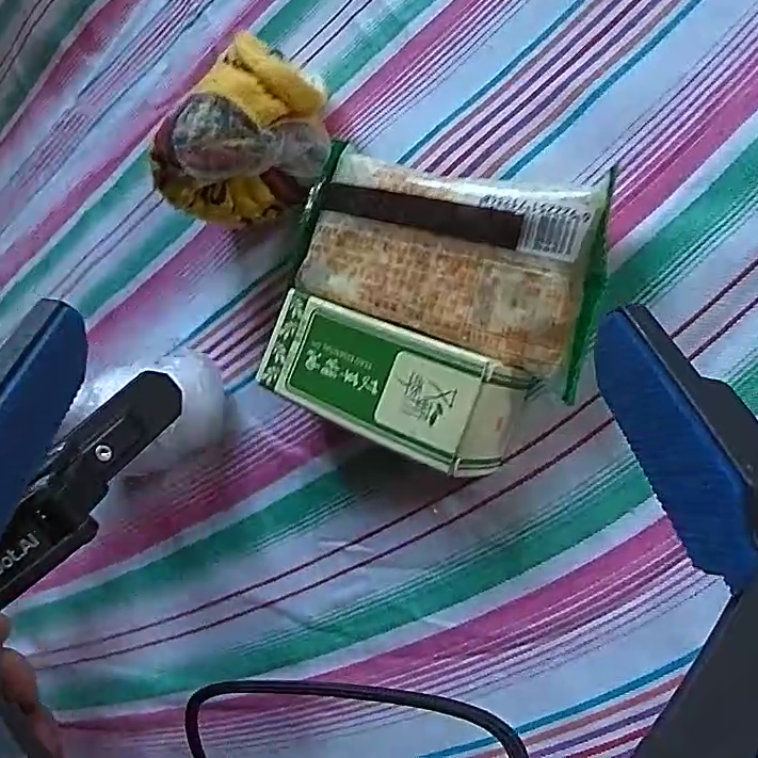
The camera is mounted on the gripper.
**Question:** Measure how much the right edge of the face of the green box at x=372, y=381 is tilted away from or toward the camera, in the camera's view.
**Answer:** toward by 33 degrees

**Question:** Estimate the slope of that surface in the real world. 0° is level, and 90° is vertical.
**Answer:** 2 degrees

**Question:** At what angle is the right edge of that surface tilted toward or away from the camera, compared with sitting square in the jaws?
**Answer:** toward by 36 degrees

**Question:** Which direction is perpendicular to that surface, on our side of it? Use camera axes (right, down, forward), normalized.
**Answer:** (-0.53, -0.11, -0.84)

